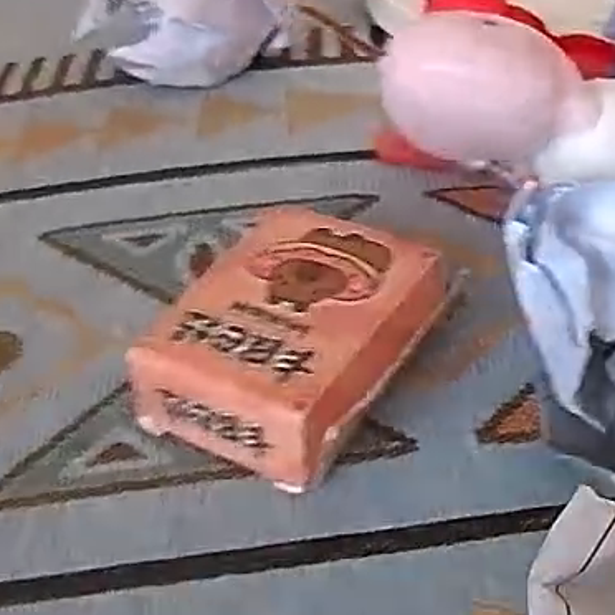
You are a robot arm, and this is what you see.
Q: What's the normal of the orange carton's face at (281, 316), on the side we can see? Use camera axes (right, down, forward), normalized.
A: [-0.05, -0.76, -0.64]
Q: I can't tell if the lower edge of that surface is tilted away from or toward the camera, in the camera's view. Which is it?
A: Toward
